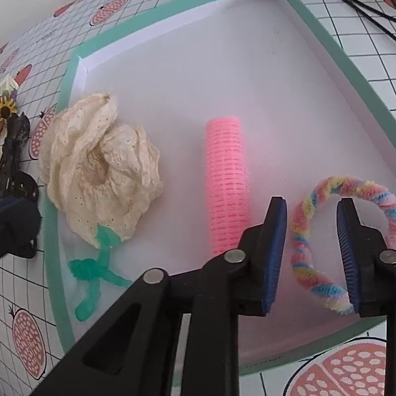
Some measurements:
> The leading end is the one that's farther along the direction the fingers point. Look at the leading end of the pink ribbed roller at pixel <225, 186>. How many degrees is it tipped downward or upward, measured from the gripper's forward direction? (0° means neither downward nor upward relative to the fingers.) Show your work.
Ends: upper <224, 117>; lower <231, 255>
Axis, lower to upper (right, down, forward): (0.01, -0.93, 0.38)
Fingers: (0.36, -0.47, 0.80)
Result: upward by 41°
